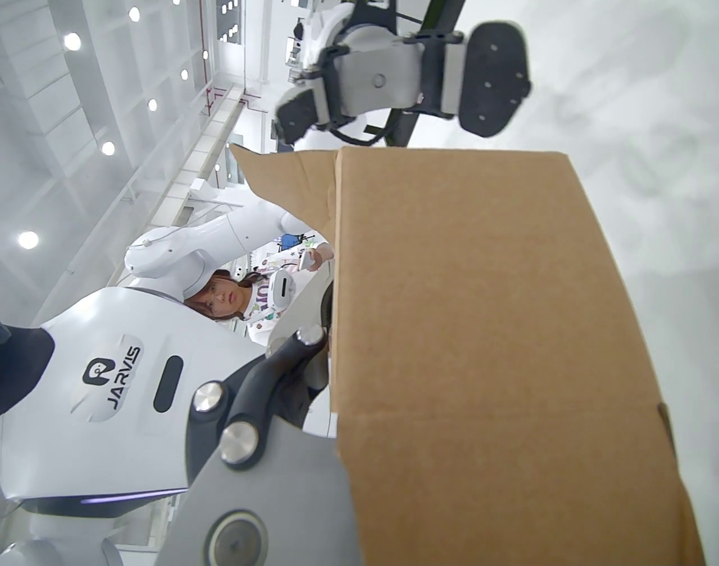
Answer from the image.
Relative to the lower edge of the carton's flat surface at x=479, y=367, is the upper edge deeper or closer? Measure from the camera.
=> Deeper.
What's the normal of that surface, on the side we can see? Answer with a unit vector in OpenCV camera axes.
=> [0.04, -0.41, -0.91]
